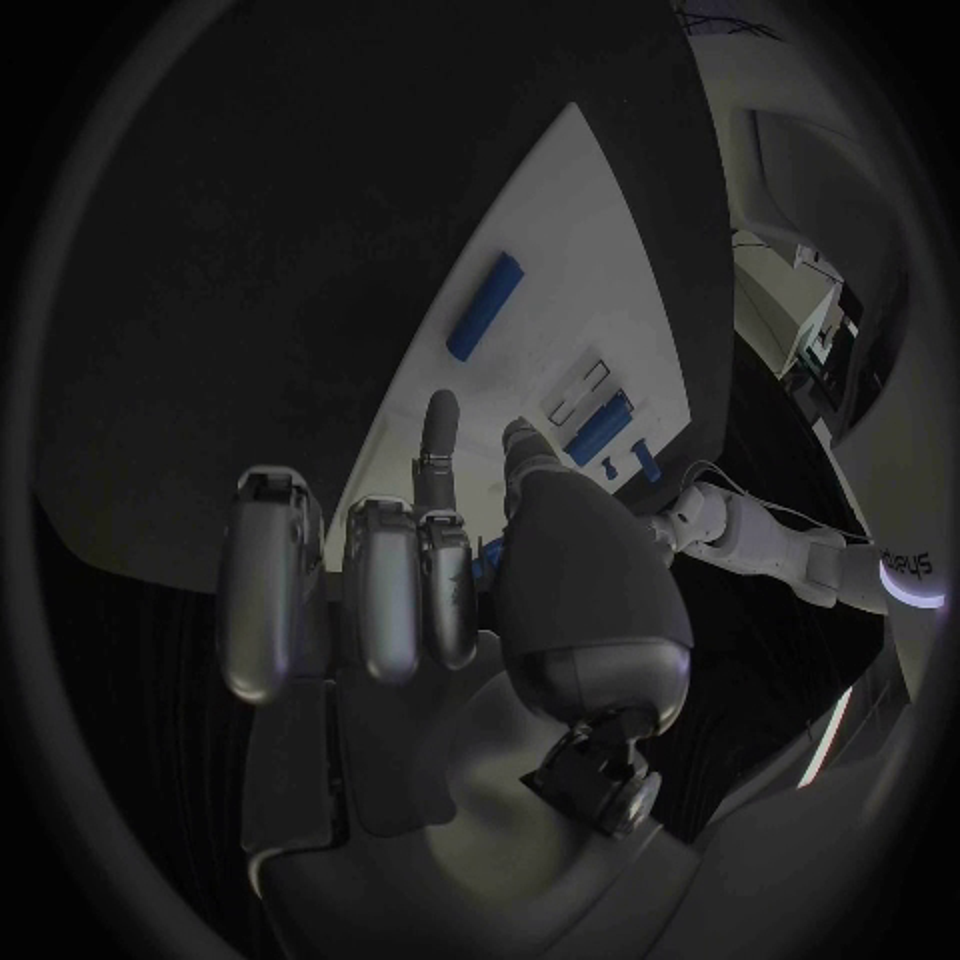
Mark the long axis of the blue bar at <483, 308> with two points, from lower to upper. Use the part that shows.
<453, 355> and <515, 261>
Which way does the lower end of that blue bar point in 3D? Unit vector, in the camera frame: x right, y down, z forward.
(-0.62, 0.58, 0.53)
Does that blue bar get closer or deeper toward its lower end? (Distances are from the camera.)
deeper
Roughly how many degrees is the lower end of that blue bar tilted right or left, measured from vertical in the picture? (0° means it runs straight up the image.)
34° left
